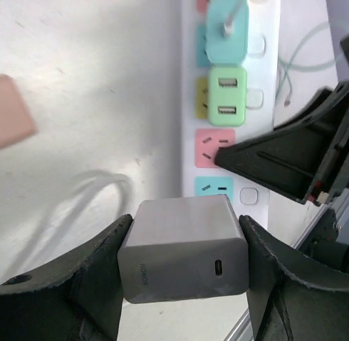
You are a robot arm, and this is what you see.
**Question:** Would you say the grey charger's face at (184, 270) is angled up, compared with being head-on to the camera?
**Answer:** no

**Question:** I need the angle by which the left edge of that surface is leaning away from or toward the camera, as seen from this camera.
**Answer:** 0°

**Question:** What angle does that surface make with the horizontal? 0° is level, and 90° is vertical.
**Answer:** 39°

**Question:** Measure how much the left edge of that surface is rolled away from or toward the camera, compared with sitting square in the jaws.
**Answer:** 3° toward the camera

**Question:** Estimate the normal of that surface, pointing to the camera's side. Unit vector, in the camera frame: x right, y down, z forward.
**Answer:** (-0.04, 0.15, -0.99)

